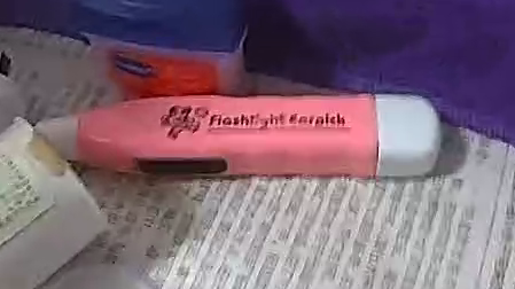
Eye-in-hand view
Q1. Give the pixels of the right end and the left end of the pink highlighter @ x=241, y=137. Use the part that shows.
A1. x=444, y=134 and x=38, y=144

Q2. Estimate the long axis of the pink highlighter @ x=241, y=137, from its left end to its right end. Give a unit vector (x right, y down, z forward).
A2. [1.00, -0.03, -0.04]

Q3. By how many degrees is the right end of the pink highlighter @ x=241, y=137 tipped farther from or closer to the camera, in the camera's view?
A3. closer to the camera by 4°

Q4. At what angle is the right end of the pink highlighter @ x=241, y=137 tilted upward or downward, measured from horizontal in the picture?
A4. upward by 2°

